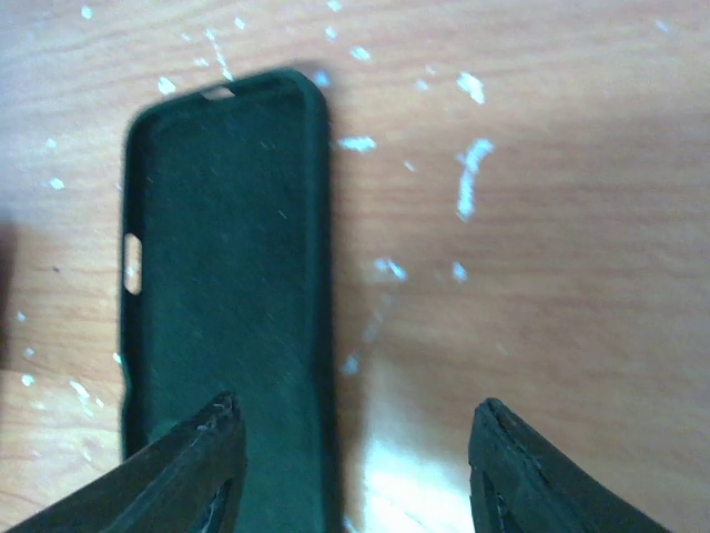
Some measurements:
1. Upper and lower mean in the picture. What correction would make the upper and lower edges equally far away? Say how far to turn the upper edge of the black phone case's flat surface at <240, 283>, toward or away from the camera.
0°
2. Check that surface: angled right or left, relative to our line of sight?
left
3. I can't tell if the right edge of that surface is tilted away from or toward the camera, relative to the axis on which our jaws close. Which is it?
toward
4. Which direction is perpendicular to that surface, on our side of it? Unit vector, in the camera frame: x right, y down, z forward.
x=-0.42, y=-0.03, z=-0.91
